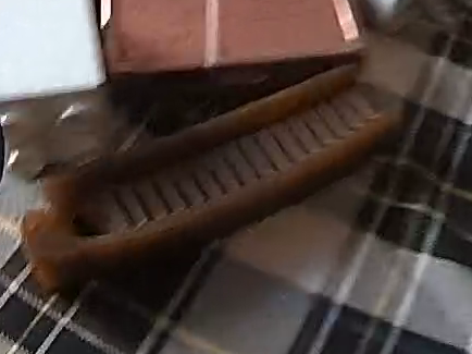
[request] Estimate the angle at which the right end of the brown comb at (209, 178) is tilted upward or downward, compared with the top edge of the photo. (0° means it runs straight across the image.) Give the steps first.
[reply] Ends: right (392, 96); left (22, 246)
Result: 22 degrees up
